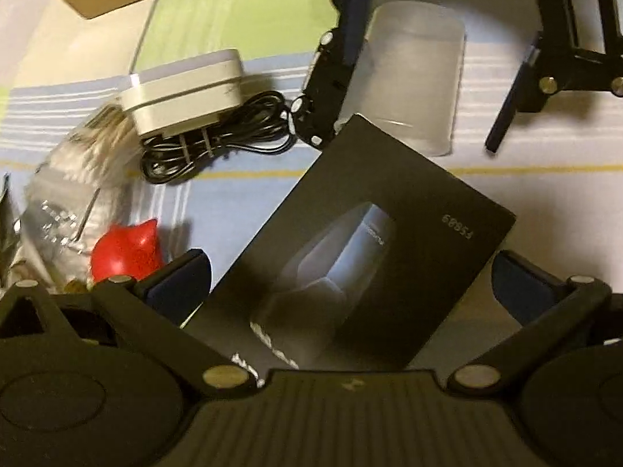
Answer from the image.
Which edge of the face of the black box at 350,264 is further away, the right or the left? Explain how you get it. Normal (right, down, forward): (-0.31, -0.18, -0.93)
Result: Left.
